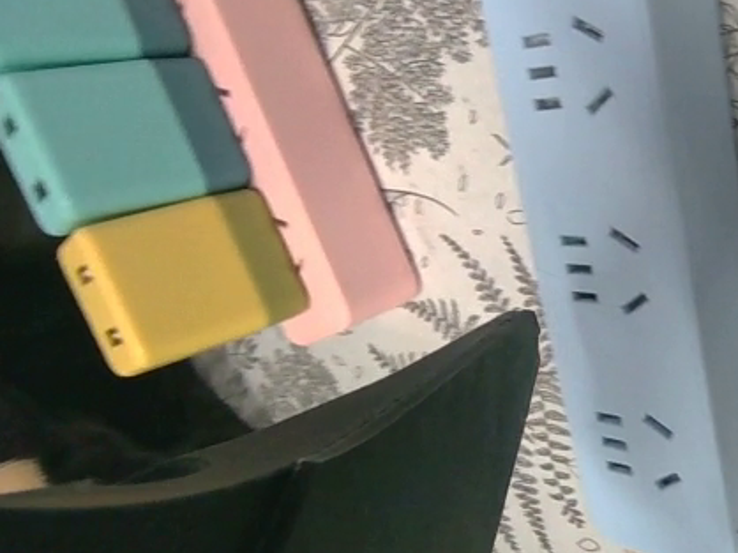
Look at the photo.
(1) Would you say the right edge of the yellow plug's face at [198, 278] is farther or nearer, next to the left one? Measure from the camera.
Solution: farther
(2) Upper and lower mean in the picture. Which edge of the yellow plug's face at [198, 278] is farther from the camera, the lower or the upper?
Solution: the upper edge
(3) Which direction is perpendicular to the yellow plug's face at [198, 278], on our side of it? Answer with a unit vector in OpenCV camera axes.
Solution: [0.40, -0.22, -0.89]
